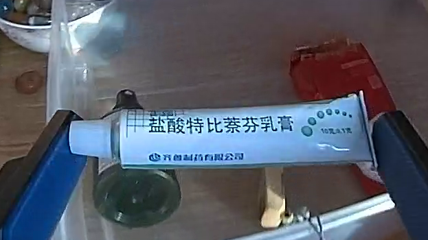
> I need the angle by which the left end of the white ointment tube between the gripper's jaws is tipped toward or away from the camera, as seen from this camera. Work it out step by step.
Ends: left (68, 138); right (373, 128)
Axis, right to left (right, down, forward): [-1.00, 0.03, -0.06]
Result: Toward by 5 degrees
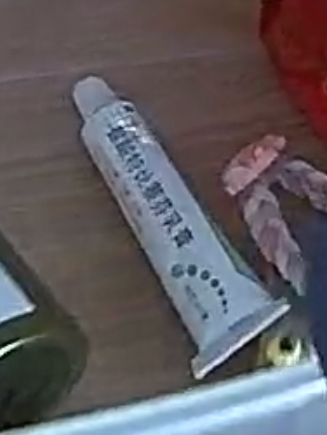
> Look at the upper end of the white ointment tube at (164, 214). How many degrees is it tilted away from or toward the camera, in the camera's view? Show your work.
Ends: upper (80, 79); lower (249, 348)
Axis, lower to upper (right, down, forward): [-0.46, -0.74, 0.49]
Result: Away by 30 degrees
